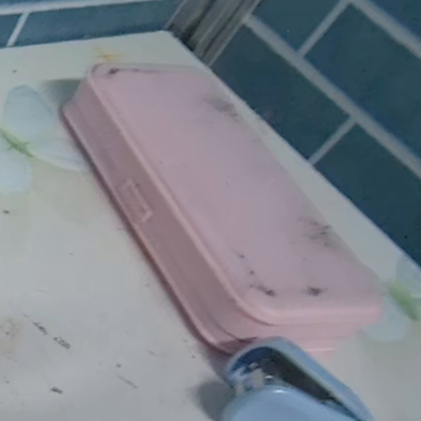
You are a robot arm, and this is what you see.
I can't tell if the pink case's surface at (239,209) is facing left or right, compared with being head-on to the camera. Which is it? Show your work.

Normal (right, down, forward): [0.56, -0.71, -0.43]
Result: right

